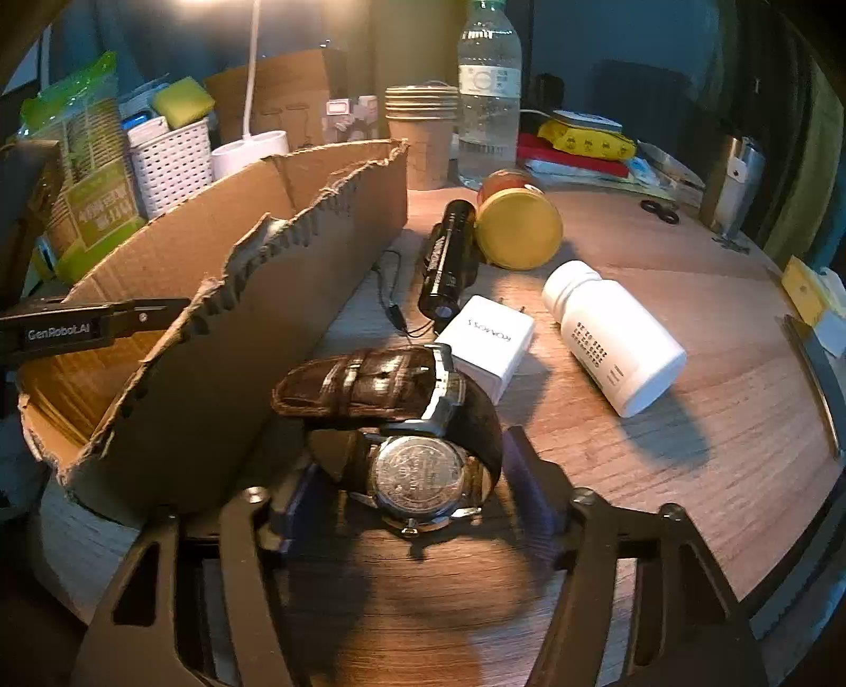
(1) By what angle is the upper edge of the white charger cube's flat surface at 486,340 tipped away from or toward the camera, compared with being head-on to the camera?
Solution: Away by 44°
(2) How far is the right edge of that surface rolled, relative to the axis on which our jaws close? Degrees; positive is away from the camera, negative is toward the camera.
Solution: -1
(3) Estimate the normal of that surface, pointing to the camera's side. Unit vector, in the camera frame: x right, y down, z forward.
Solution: (-0.01, -0.68, -0.74)
